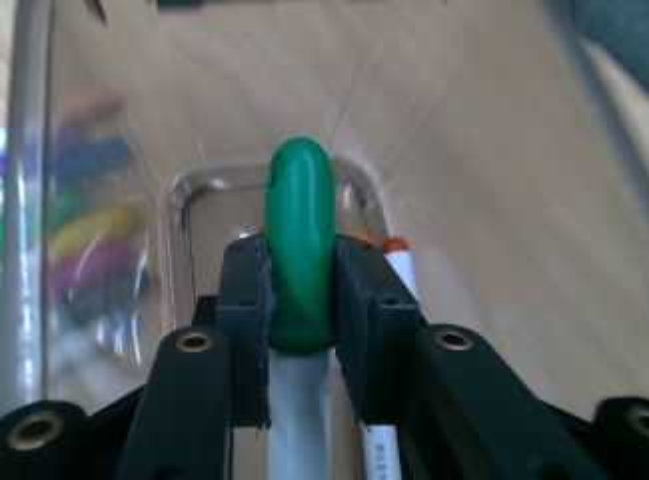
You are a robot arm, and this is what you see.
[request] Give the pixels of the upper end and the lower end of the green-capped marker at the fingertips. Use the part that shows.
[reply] [301, 138] and [305, 353]
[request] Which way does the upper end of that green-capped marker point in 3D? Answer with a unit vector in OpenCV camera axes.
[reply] (-0.03, -0.97, 0.23)
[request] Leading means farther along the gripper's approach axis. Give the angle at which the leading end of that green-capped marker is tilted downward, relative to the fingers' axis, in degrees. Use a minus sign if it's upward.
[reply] -59
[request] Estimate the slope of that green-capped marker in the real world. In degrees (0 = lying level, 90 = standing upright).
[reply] 5 deg
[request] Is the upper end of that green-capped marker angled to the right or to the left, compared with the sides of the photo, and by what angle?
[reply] To the left by 1 deg
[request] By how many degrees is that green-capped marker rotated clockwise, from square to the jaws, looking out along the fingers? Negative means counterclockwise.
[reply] 0
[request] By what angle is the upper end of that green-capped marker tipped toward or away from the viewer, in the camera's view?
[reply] Away from the viewer by 13 deg
